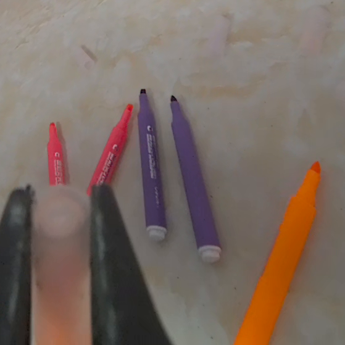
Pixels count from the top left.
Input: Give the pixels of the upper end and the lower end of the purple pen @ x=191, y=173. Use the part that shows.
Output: x=173, y=95 and x=213, y=262
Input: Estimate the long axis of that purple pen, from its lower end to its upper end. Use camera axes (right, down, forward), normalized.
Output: x=-0.15, y=-0.87, z=0.47
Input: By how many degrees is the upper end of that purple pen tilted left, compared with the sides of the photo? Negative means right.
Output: 13
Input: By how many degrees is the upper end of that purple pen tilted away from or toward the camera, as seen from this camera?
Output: Away by 28°
